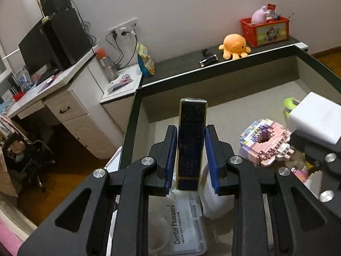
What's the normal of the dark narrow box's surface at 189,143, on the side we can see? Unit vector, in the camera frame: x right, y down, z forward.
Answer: [-0.07, 0.25, -0.96]
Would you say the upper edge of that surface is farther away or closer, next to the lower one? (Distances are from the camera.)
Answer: Closer.
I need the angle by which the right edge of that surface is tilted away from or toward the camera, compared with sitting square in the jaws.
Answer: 1° away.
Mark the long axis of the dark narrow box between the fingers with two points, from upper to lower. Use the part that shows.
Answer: 193,98 and 187,190
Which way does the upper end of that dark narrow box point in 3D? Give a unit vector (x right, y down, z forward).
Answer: [0.04, -0.97, -0.25]
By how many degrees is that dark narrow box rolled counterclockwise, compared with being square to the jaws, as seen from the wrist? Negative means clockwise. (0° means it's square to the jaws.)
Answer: -3
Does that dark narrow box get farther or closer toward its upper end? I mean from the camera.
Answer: Closer.
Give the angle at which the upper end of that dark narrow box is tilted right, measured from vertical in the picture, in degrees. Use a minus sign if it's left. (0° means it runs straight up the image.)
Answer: 4
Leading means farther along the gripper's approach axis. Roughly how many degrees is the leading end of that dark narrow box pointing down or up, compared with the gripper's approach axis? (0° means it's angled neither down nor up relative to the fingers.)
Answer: 75° up.
